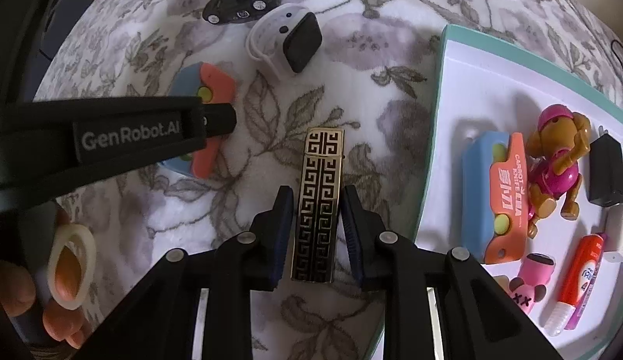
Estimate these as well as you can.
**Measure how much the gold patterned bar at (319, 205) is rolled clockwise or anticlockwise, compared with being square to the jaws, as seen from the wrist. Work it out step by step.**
Ends: upper (328, 128); lower (310, 282)
Axis, lower to upper (right, down, forward): (0.12, -0.97, 0.20)
Fingers: (0.02, -0.45, 0.89)
Result: clockwise by 8°

